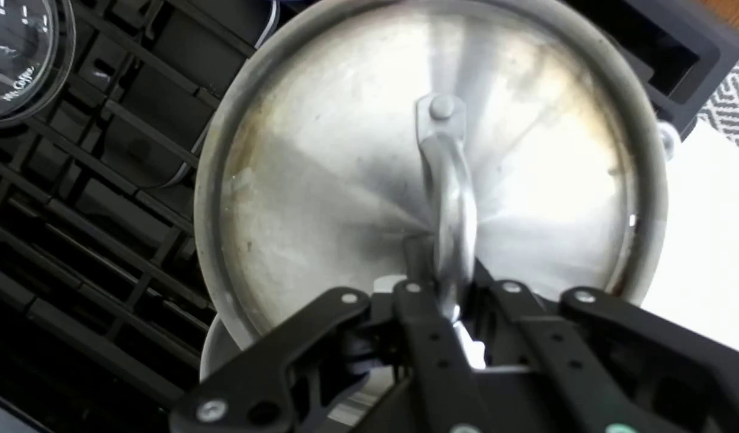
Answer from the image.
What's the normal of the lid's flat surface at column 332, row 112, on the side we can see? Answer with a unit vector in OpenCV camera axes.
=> x=-0.13, y=0.10, z=-0.99
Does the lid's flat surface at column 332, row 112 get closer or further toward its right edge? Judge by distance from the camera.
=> Closer.
